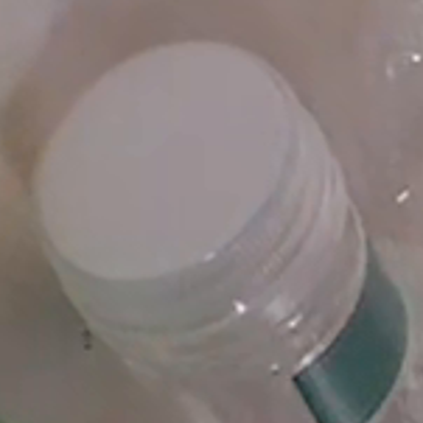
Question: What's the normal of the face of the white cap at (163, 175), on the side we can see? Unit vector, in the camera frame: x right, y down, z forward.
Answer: x=-0.34, y=-0.55, z=-0.76

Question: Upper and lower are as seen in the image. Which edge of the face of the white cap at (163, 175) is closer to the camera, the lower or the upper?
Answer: Lower

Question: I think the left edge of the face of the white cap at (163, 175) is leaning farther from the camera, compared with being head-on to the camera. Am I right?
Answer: Yes

